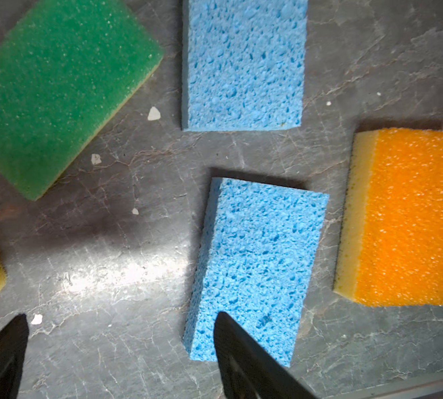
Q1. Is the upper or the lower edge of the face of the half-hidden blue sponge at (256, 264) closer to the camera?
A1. Upper.

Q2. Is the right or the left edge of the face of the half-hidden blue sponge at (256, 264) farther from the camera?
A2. Right.

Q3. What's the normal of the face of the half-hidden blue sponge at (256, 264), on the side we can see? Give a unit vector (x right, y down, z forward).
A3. x=0.46, y=0.12, z=-0.88

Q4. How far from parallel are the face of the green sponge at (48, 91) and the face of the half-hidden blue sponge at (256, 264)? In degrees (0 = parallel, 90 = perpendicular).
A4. 1°.

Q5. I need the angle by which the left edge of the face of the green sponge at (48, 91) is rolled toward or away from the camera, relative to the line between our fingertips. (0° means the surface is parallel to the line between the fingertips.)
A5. Toward by 4°.

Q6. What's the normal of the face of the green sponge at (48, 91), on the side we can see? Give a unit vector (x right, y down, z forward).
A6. x=0.48, y=0.11, z=-0.87

